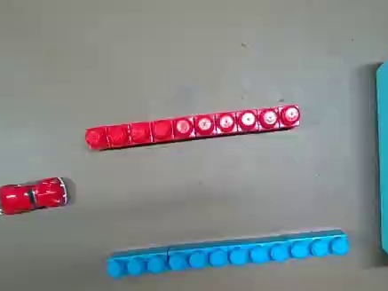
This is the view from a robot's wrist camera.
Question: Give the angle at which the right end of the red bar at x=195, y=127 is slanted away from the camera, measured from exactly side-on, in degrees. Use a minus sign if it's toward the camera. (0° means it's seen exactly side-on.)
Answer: -5

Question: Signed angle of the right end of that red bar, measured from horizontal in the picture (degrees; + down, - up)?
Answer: -6

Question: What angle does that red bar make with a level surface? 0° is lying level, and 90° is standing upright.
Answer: 1°

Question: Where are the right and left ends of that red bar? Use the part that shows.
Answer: x=300, y=115 and x=85, y=139

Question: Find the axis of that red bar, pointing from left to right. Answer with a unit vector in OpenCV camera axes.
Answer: [0.99, -0.12, -0.09]

